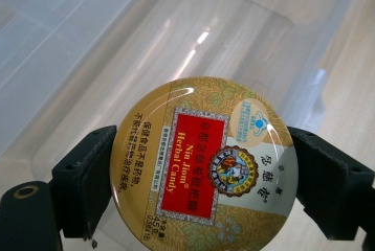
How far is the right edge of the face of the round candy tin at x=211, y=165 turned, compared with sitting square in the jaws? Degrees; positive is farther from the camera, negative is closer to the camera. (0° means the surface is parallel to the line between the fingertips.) -2
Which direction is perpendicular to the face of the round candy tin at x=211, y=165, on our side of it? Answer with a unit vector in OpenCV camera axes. (0.01, -0.14, -0.99)
